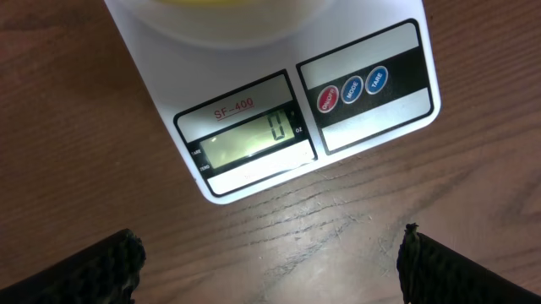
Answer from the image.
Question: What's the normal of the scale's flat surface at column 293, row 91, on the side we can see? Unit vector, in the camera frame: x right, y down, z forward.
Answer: (0.05, 0.31, -0.95)

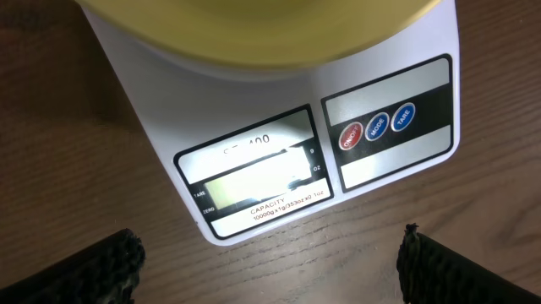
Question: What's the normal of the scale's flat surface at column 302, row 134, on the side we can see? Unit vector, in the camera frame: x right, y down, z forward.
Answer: (0.17, 0.37, -0.91)

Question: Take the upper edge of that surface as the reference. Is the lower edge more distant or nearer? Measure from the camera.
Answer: more distant

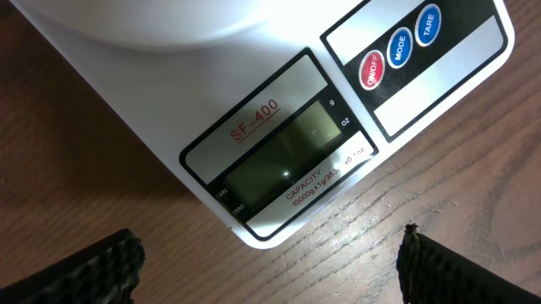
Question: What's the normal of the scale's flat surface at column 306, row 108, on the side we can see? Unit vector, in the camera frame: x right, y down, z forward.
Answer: (0.15, 0.25, -0.96)

